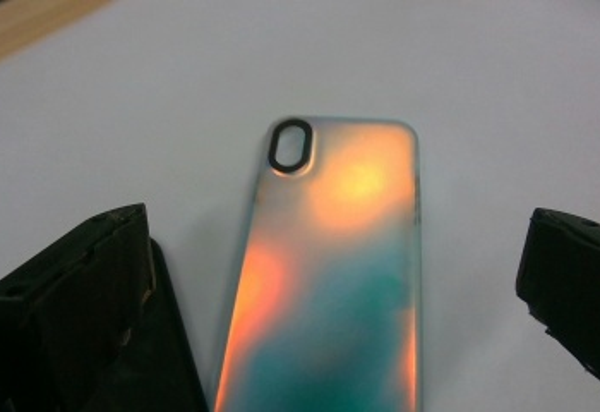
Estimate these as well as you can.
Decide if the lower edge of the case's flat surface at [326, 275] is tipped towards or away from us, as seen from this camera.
towards
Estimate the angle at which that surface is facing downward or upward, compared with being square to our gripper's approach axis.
43 degrees up
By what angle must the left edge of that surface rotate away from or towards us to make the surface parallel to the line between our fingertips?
turn it 2 degrees towards us
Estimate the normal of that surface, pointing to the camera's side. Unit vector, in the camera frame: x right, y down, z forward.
(-0.04, -0.43, -0.90)
